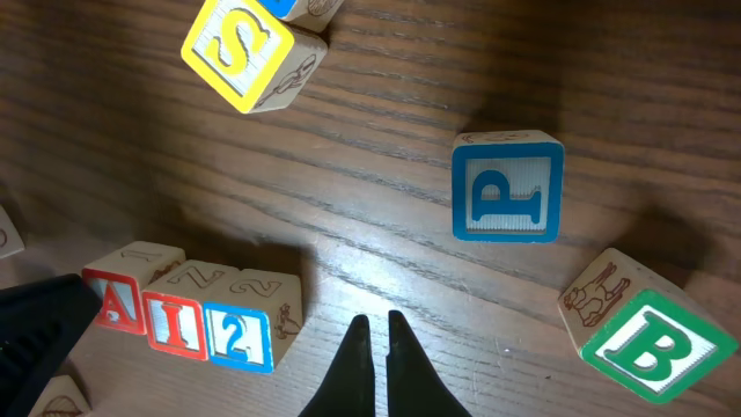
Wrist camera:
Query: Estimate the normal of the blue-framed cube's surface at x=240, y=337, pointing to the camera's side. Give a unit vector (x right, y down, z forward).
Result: [-0.22, 0.28, -0.94]
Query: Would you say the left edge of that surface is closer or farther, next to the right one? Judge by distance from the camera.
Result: Farther.
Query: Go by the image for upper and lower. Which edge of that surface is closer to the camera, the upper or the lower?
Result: The upper edge.
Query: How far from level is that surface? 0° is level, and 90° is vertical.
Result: 2°.
